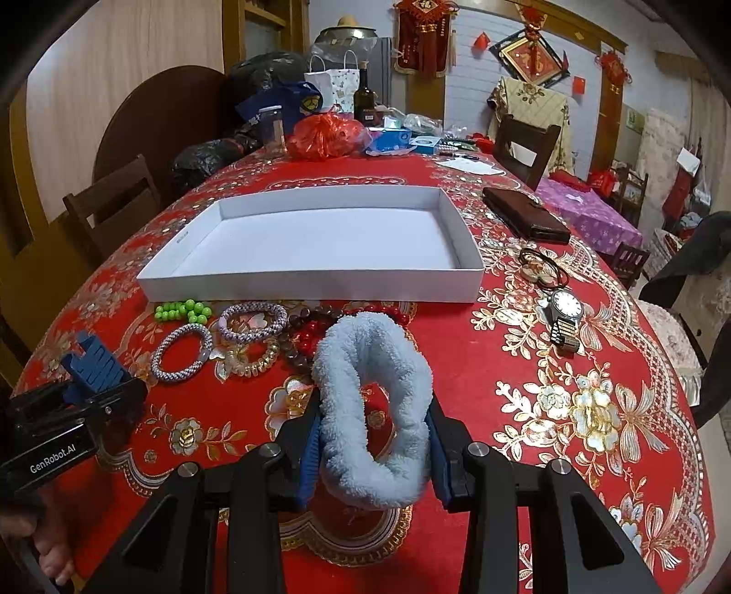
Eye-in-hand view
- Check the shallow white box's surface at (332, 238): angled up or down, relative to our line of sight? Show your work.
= Normal (right, down, forward): [-0.03, -0.76, -0.65]
Result: up
